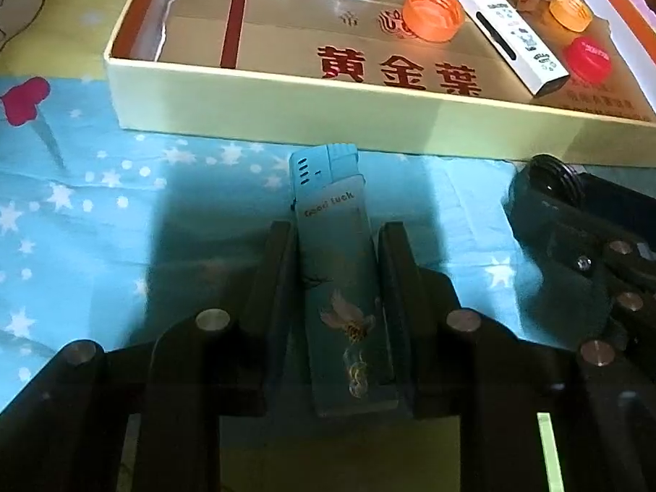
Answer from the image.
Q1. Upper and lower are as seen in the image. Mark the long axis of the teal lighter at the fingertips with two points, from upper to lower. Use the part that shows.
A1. (326, 145) and (354, 414)

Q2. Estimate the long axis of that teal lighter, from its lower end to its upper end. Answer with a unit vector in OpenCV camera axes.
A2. (-0.09, -0.94, 0.34)

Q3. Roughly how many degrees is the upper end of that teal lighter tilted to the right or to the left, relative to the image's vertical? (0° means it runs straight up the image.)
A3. 6 deg left

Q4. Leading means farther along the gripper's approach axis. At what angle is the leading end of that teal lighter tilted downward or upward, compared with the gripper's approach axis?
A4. 39 deg up

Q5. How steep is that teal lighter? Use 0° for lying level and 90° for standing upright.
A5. 3 deg

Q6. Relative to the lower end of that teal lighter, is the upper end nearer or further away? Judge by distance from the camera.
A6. further away

